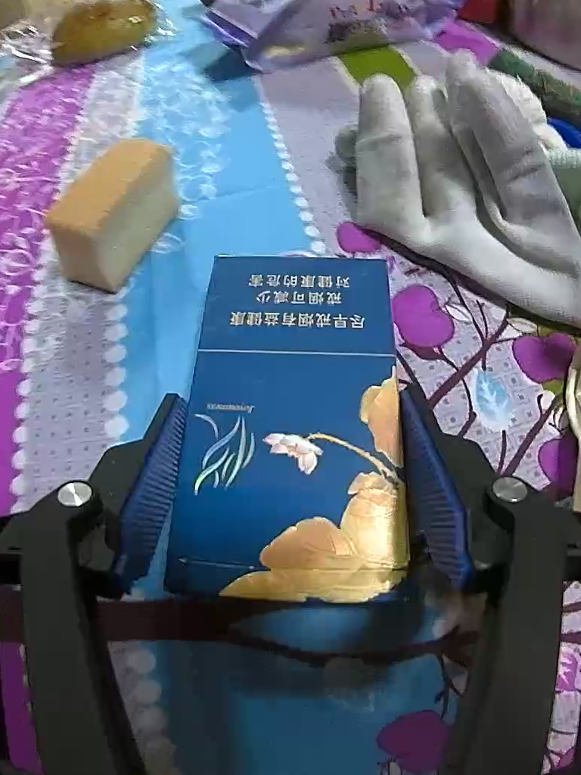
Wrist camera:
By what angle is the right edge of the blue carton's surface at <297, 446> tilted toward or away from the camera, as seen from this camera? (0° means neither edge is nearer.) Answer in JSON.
{"direction": "toward", "degrees": 1}
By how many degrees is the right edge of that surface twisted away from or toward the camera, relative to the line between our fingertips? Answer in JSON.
{"direction": "toward", "degrees": 2}
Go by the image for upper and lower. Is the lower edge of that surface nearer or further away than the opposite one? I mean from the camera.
nearer
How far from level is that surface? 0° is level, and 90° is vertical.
2 degrees
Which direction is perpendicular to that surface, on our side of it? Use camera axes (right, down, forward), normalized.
[-0.02, -0.43, -0.90]
